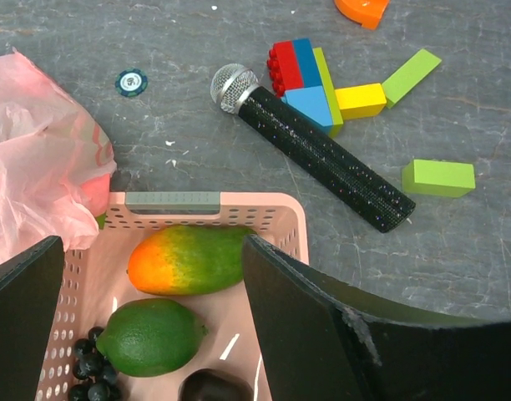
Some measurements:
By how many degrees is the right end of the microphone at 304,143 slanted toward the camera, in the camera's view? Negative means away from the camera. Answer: 6
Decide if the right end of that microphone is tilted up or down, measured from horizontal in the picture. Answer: down
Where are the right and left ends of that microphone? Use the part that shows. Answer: 403,222 and 215,73
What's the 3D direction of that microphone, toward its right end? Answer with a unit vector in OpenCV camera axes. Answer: x=0.74, y=0.67, z=-0.08
